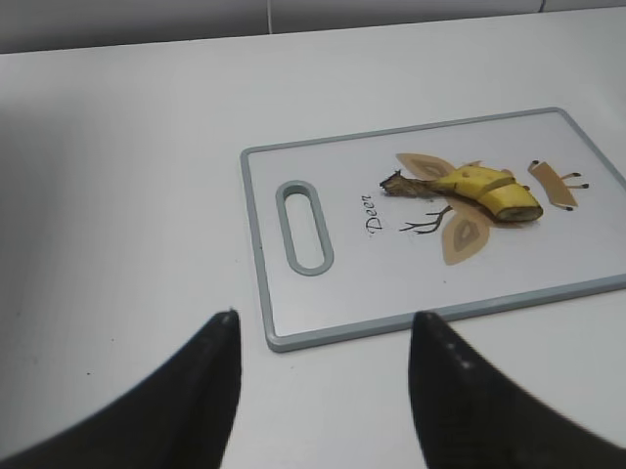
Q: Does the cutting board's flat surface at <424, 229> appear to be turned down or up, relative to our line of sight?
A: up
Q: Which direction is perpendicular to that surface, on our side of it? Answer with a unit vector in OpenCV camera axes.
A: x=0.00, y=-0.62, z=-0.79
